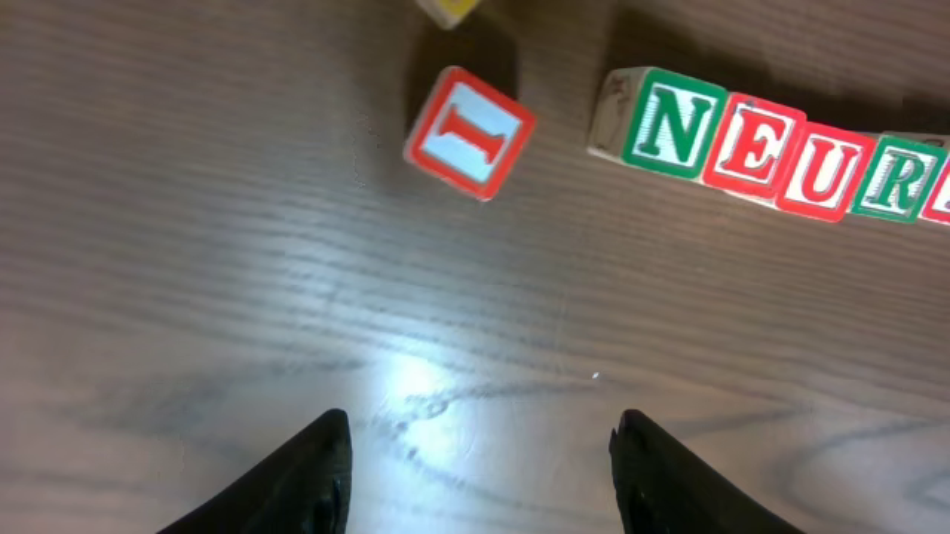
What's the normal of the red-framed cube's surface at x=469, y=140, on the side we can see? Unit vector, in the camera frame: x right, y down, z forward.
[0.12, 0.34, -0.93]
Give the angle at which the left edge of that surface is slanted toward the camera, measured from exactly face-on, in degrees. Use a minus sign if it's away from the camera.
7
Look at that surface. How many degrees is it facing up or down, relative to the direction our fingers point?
up by 6°
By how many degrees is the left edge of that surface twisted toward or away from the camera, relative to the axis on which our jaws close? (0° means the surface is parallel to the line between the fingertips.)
toward by 8°
